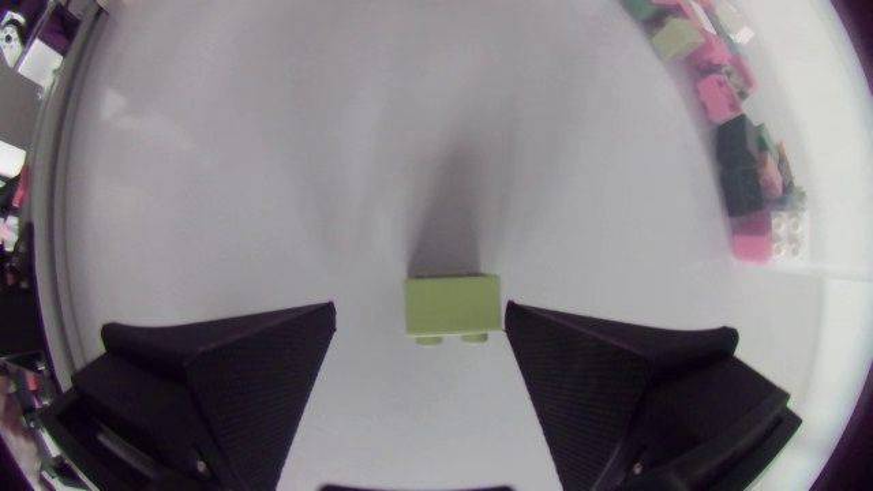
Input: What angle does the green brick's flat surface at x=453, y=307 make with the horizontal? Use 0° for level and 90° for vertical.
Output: 1°
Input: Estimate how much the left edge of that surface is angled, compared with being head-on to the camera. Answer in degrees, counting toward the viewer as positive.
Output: 7
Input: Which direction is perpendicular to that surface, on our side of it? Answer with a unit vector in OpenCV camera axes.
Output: [0.07, -0.06, -1.00]
